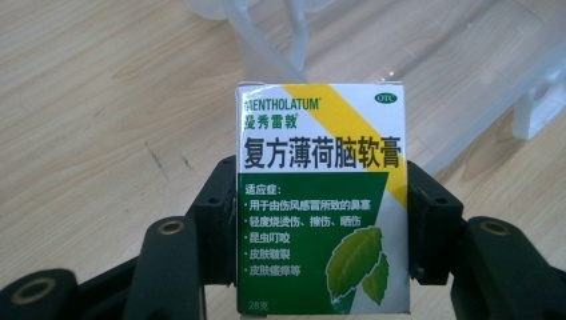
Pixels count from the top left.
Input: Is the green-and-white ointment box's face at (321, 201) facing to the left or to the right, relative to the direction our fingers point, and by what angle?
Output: 1 deg left
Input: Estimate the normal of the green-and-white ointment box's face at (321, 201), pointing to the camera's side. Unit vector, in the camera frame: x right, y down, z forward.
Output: x=-0.02, y=-0.11, z=-0.99
